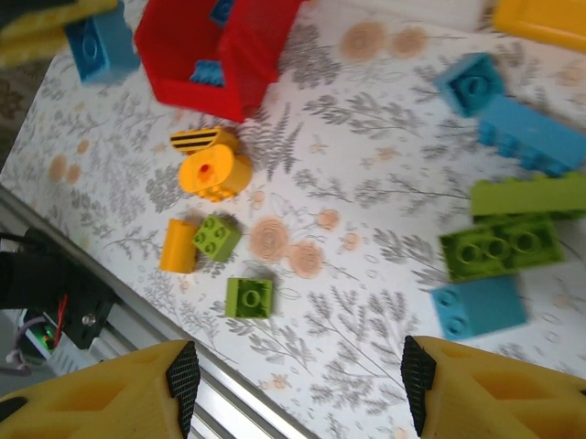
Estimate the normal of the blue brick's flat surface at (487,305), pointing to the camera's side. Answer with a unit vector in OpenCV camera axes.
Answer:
x=0.28, y=-0.32, z=-0.91
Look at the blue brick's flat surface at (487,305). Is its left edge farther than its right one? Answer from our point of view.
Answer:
no
